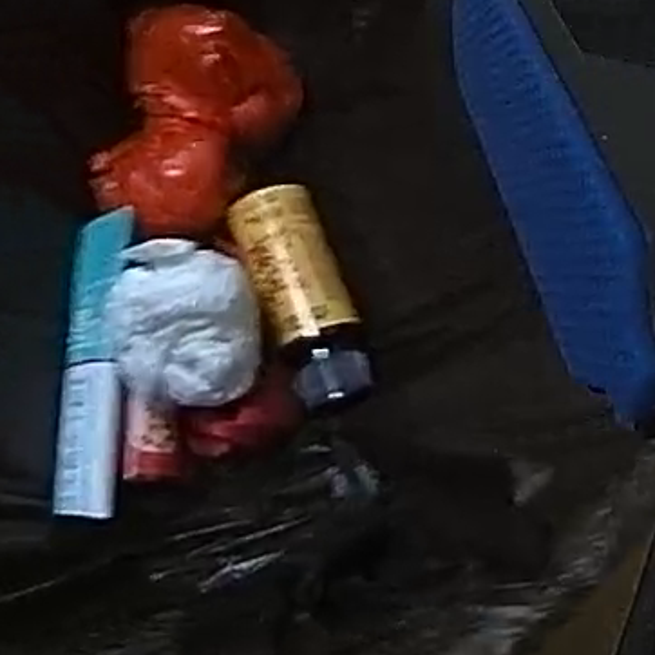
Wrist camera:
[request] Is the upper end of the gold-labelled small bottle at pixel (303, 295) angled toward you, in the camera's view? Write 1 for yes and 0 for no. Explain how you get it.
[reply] Ends: upper (259, 188); lower (349, 401)
Axis, lower to upper (right, down, forward): (-0.36, -0.87, 0.33)
Result: 0
